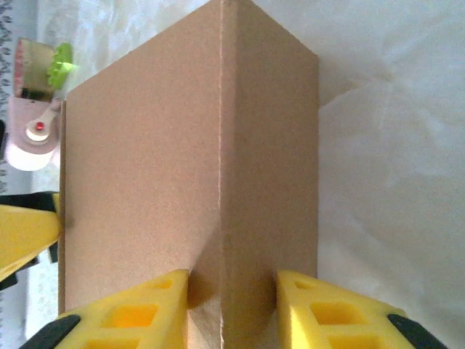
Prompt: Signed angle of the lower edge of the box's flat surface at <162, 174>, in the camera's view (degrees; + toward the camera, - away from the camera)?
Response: 3

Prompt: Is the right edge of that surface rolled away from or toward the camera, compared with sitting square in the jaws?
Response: toward

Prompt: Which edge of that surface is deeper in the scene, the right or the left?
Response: left

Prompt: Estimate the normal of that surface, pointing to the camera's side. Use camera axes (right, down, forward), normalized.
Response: x=-0.69, y=-0.03, z=-0.72

